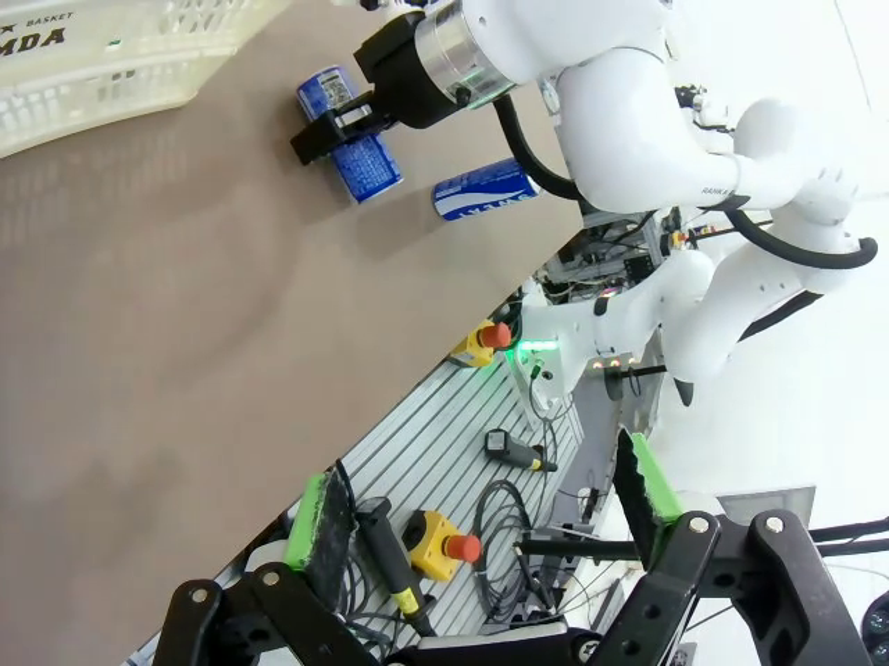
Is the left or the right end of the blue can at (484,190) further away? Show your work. Ends: right (536,175); left (434,206)
Axis, left to right (right, down, forward): (0.80, -0.11, -0.59)
Result: left
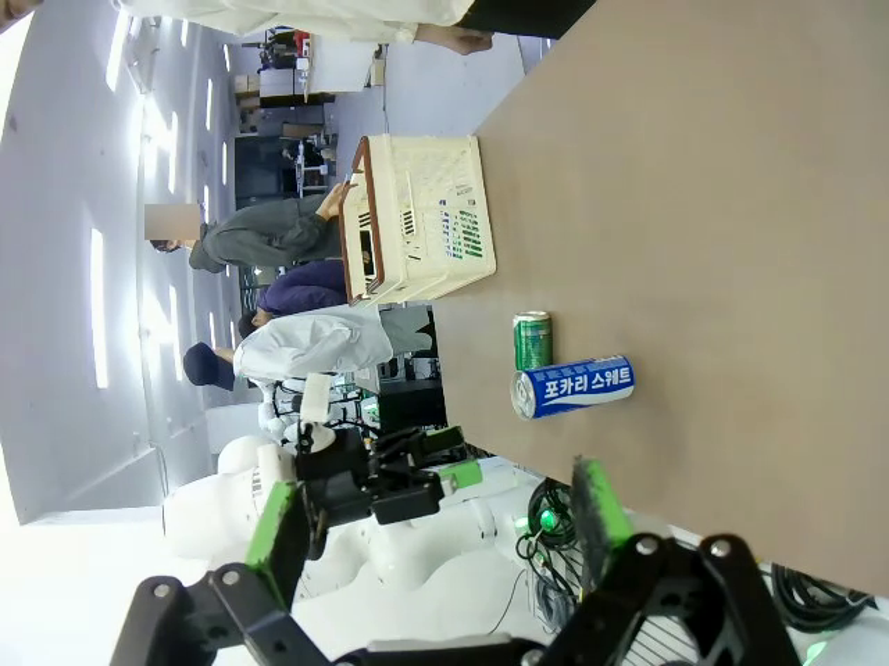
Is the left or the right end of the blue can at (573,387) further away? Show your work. Ends: right (635,374); left (511,398)
Axis, left to right (right, down, forward): (0.97, -0.13, 0.22)
Result: right
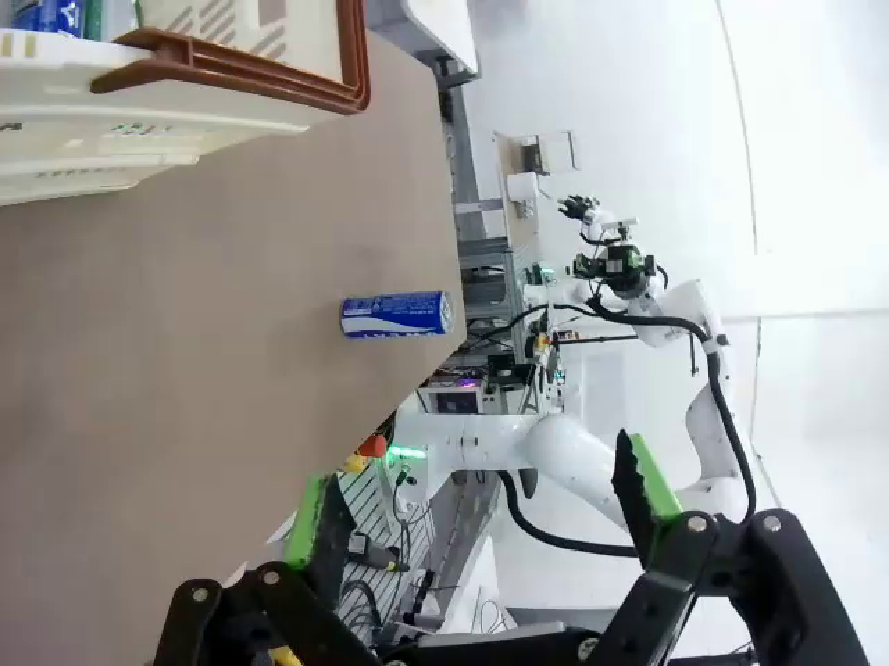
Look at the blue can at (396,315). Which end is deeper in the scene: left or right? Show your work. Ends: left (340,321); right (451,309)
Axis, right to left (right, down, forward): (-0.95, 0.09, 0.32)
Result: left
